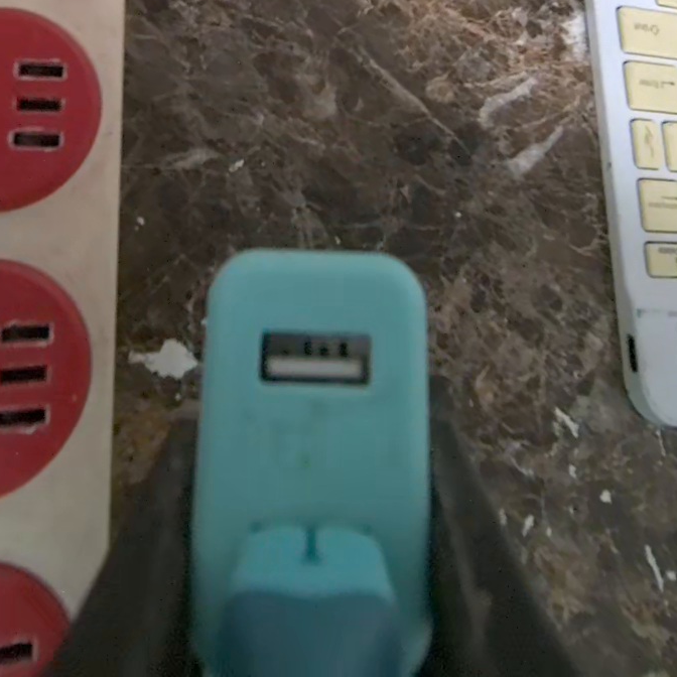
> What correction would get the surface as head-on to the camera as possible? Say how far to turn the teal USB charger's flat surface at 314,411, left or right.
Turn it 1 deg left.
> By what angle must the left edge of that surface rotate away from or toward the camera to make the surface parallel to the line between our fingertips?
0 deg.
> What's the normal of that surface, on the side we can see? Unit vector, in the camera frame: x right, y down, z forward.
[0.05, 0.01, -1.00]
